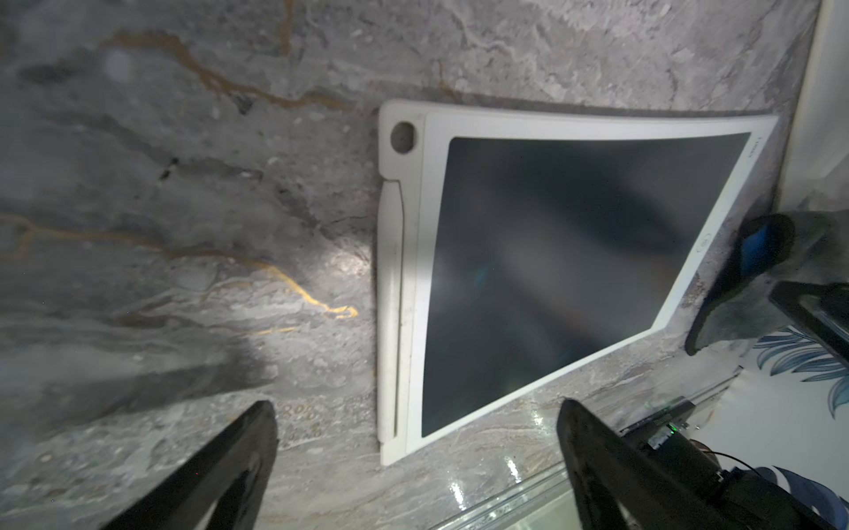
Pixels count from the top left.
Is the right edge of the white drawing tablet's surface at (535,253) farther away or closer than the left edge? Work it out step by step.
Normal (right, down, forward): x=0.44, y=0.48, z=-0.76
Result: Farther away
